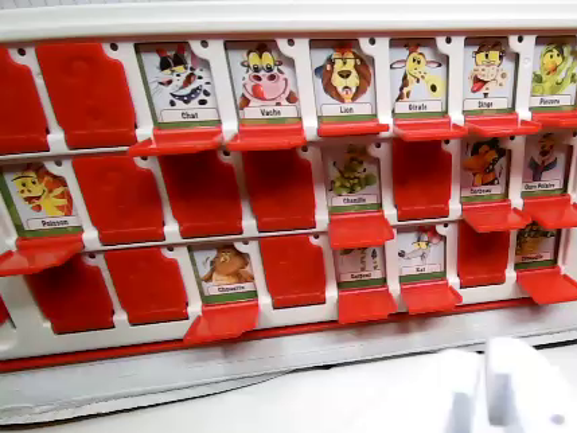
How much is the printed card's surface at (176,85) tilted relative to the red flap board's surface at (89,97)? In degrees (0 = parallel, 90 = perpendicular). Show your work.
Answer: Normal (right, down, forward): [-0.09, 0.31, -0.95]
Other normal: [-0.04, 0.31, -0.95]
Result: 3 degrees
